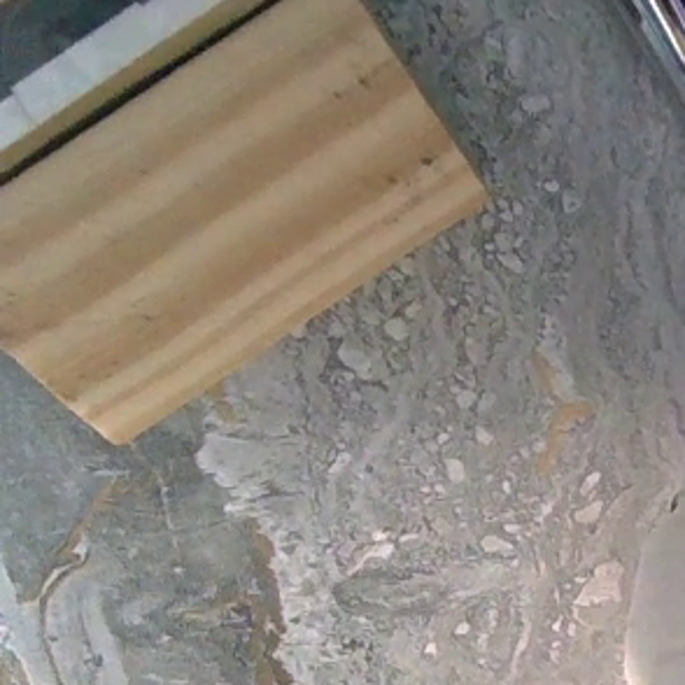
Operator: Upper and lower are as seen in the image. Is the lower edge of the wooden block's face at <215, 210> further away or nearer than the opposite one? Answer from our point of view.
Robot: further away
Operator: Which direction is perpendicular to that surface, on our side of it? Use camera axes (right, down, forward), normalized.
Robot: x=-0.05, y=0.34, z=-0.94
